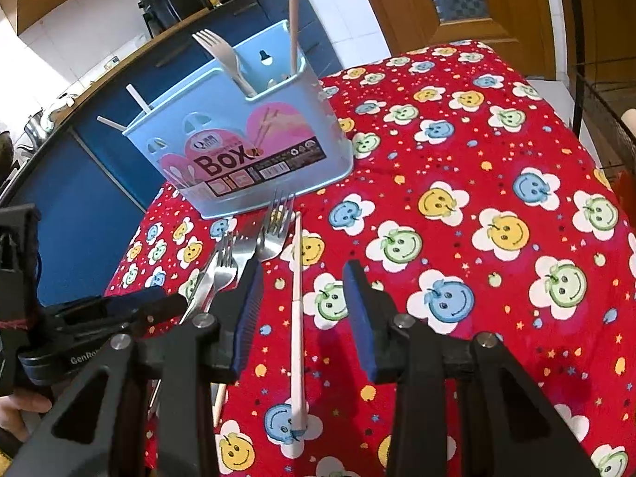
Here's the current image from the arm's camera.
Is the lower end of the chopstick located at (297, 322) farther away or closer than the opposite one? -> closer
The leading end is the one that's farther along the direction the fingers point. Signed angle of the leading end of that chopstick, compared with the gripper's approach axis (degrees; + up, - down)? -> 26
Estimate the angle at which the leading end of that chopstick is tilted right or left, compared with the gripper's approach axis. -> 1 deg left
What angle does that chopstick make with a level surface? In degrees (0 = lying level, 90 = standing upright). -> 1 deg
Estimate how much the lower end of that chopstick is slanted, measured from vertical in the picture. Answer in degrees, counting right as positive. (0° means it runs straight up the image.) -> 0
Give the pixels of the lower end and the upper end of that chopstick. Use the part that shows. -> (297, 430) and (297, 212)
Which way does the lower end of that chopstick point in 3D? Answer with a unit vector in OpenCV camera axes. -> (0.05, 0.76, -0.64)
